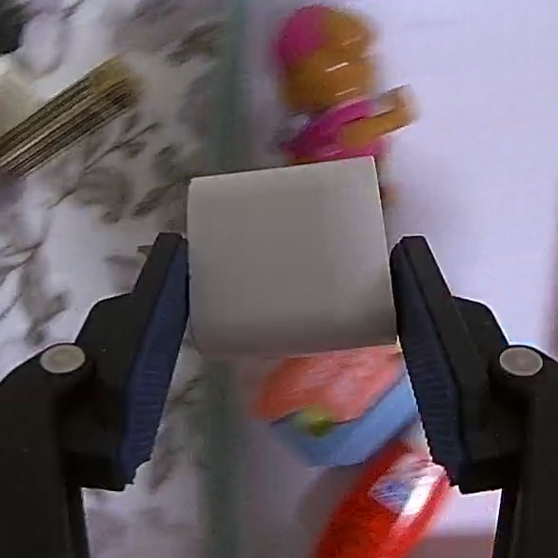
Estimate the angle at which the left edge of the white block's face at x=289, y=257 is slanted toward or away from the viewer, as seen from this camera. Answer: Away from the viewer by 8 deg
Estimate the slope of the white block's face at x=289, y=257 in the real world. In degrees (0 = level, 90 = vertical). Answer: 11 deg
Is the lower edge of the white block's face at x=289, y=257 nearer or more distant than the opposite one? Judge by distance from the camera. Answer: Nearer
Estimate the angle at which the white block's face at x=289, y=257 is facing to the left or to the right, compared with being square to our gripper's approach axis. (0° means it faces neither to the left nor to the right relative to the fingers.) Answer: To the left by 11 deg
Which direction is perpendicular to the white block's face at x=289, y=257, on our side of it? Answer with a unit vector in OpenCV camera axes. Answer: [-0.15, -0.13, -0.98]
